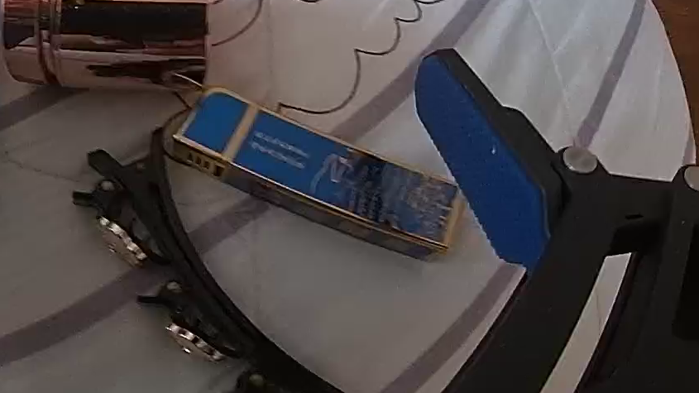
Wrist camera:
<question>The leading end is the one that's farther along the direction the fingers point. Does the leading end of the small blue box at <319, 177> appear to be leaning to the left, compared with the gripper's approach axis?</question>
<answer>Yes</answer>
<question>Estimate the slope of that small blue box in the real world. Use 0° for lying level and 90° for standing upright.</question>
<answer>2 deg</answer>
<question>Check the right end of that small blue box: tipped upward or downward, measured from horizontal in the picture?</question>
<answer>Down</answer>
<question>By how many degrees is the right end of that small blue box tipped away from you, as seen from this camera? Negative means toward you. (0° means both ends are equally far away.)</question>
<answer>6</answer>
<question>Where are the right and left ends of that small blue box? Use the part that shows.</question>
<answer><456, 228> and <184, 113></answer>
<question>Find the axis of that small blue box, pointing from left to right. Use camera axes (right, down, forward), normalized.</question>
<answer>x=0.90, y=0.41, z=0.17</answer>
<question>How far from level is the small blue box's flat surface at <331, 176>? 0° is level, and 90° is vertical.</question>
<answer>2 deg</answer>
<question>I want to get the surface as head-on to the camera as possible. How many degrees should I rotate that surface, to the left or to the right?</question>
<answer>Turn it left by 15 deg</answer>
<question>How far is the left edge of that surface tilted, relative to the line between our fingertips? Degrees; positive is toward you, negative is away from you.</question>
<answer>2</answer>
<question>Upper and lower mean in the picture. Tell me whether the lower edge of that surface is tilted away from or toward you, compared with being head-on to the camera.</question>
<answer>Toward</answer>
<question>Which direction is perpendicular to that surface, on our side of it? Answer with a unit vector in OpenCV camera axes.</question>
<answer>x=0.29, y=-0.23, z=-0.93</answer>
